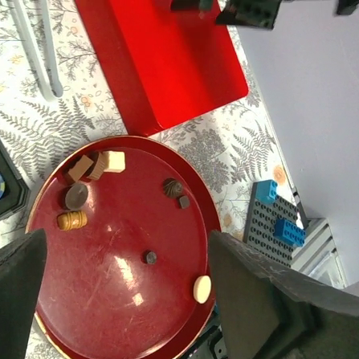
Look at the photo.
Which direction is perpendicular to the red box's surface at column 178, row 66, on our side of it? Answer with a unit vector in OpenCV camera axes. [0.66, -0.12, -0.75]
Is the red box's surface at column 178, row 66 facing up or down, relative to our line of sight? up
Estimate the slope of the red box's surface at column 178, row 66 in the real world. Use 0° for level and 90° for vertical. 2°
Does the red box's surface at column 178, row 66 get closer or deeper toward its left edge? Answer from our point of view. closer
